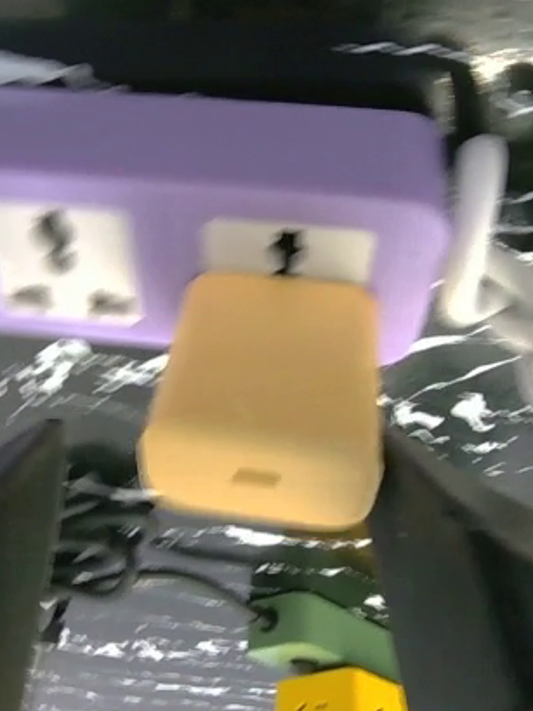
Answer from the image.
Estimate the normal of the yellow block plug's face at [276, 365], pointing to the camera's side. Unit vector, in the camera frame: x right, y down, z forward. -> [0.07, -0.61, -0.79]
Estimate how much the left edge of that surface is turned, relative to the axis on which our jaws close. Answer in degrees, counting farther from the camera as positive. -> -1
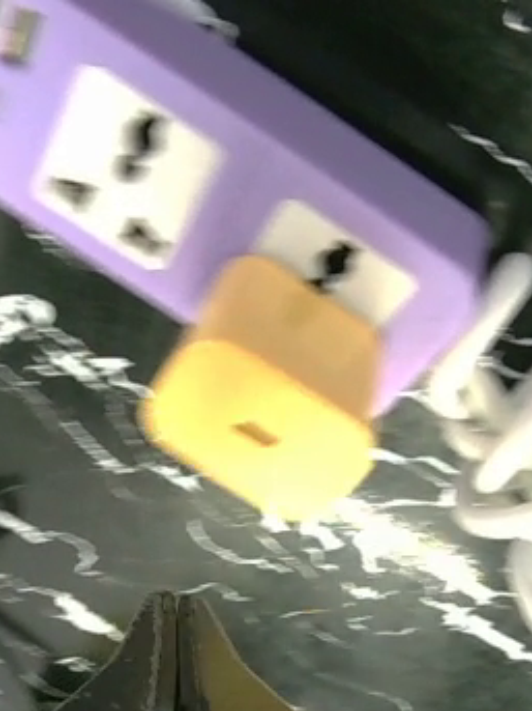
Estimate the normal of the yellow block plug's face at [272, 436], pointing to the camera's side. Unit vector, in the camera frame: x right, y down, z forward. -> [-0.19, 0.51, -0.84]
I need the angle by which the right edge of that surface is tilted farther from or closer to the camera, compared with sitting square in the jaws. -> closer by 15 deg
